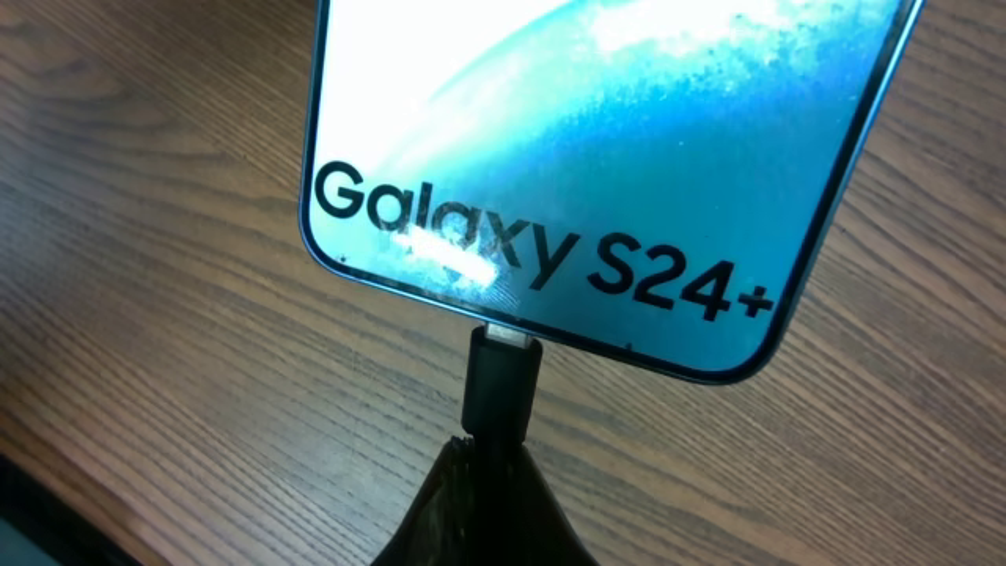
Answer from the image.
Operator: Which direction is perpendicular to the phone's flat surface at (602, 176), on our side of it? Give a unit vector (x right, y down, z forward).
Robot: x=-0.24, y=0.21, z=-0.95
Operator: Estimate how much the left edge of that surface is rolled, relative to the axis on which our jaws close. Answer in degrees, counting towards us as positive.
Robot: -14
